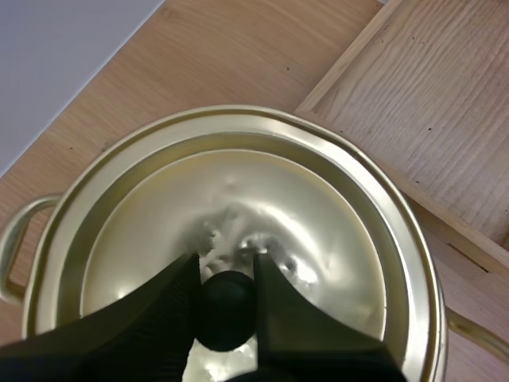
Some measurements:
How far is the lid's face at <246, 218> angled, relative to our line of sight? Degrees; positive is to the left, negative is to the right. 3
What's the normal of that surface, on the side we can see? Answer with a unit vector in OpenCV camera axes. [-0.04, -0.10, -0.99]
